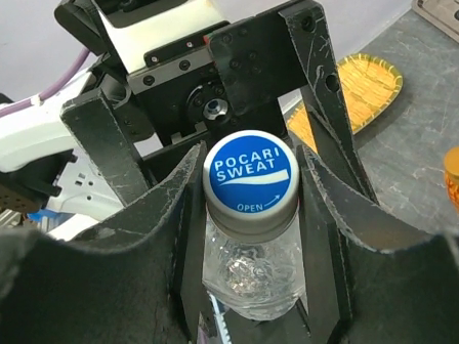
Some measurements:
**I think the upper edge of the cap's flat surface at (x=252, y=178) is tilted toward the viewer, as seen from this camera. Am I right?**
No.

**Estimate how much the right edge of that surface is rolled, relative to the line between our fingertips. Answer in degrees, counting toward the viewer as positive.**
-2

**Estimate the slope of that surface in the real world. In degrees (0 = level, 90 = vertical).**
39 degrees.

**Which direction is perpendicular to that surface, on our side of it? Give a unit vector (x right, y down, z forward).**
x=-0.04, y=-0.32, z=-0.95

